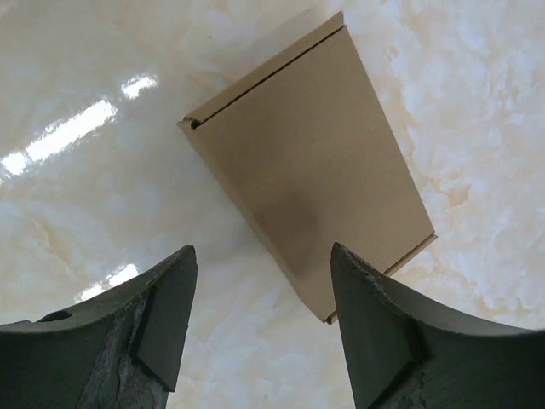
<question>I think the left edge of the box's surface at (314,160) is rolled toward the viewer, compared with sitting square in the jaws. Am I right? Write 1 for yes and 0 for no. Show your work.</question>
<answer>Normal (right, down, forward): x=0.35, y=0.23, z=-0.91
Line between the fingertips: x=1.00, y=0.01, z=0.01
Result: 1</answer>
